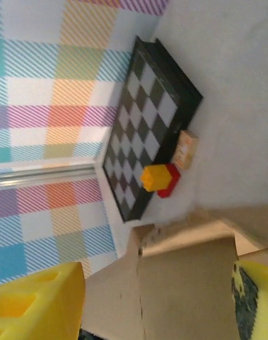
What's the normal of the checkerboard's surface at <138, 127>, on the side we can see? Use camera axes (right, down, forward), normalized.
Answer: [-0.90, 0.12, -0.42]
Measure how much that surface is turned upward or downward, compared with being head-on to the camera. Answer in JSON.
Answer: {"direction": "down", "degrees": 6}
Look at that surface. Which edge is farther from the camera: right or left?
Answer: Left
